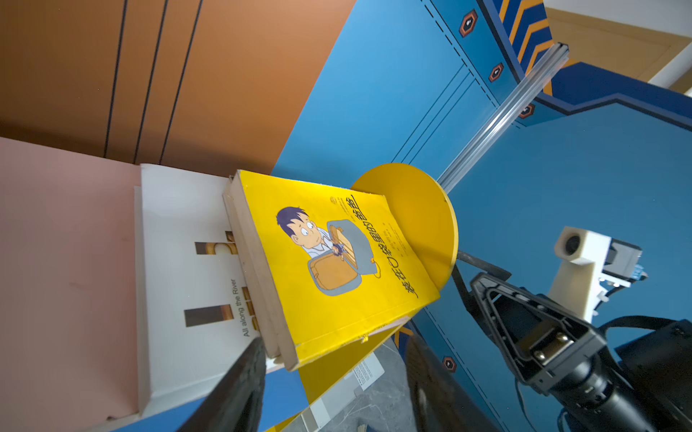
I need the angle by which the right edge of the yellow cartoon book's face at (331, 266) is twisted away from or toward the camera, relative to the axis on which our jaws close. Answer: away by 35 deg
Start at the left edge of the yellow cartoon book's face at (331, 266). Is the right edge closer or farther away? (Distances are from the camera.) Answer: farther away
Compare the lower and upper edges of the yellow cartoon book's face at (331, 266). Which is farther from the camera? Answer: upper
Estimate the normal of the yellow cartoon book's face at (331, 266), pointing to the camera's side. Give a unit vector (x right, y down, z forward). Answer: x=0.60, y=-0.63, z=-0.49
